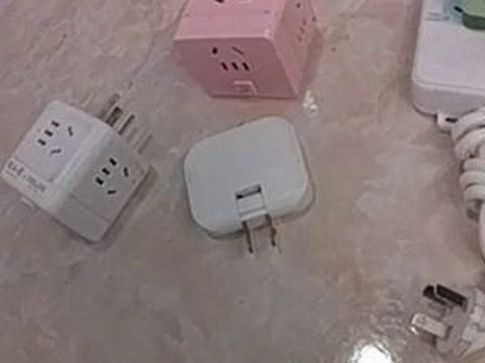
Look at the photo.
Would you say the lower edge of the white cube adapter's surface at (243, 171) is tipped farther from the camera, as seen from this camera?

No

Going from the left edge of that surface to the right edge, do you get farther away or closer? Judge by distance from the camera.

Closer

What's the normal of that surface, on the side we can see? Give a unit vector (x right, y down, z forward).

x=-0.31, y=-0.41, z=-0.86

